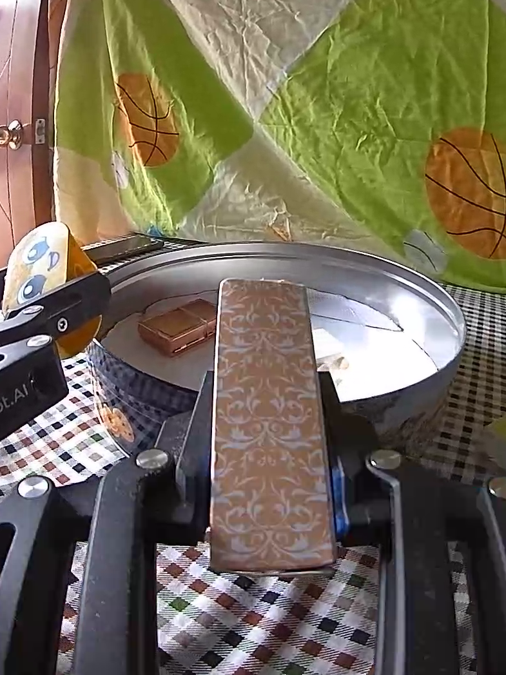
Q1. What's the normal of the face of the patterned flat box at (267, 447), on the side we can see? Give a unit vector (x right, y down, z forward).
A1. [0.02, -0.59, -0.81]

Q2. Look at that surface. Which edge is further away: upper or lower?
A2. Upper.

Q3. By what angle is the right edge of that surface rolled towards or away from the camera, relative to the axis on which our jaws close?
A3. Away by 2°.

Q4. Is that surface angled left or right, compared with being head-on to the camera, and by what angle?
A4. Right by 3°.

